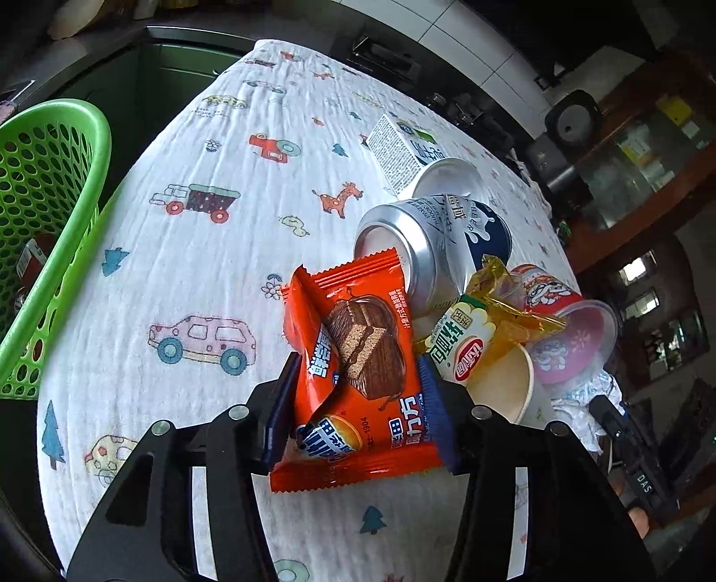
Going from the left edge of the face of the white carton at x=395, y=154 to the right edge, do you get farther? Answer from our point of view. no
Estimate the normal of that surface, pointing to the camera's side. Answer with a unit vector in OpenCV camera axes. x=-0.83, y=0.16, z=-0.54
